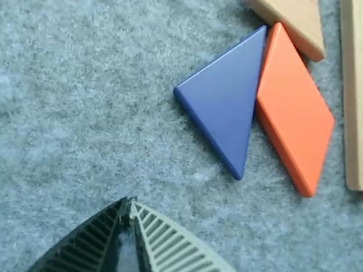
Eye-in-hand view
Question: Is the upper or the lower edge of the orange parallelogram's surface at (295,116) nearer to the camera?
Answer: lower

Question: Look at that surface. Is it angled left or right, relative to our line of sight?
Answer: right

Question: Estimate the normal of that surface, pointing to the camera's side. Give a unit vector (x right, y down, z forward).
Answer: (0.18, -0.11, -0.98)

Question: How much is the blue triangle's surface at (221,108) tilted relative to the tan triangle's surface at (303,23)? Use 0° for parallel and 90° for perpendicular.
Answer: 2°

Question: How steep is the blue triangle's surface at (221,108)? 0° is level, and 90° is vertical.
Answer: 3°

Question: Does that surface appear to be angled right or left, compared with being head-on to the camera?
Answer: right

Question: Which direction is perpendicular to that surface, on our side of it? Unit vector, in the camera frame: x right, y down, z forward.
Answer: (0.19, -0.07, -0.98)

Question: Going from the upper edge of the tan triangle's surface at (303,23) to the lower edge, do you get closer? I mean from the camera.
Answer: yes

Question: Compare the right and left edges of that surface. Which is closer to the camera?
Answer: left

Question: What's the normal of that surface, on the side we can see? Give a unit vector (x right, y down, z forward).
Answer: (0.20, -0.10, -0.97)

